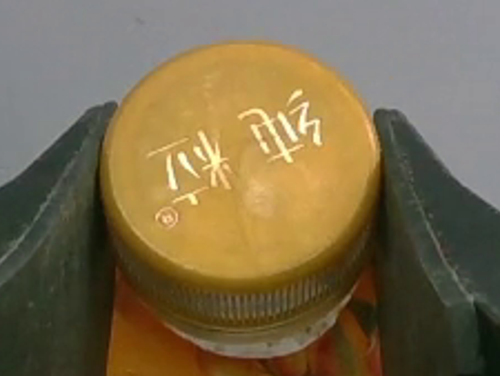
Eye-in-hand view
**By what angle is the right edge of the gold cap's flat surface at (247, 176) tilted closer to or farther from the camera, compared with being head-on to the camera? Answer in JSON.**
{"direction": "farther", "degrees": 1}

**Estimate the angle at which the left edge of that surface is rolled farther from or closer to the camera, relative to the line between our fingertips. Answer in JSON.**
{"direction": "closer", "degrees": 4}

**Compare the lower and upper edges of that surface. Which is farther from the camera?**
The upper edge.

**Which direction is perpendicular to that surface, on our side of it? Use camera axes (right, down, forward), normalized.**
x=0.02, y=-0.41, z=-0.91

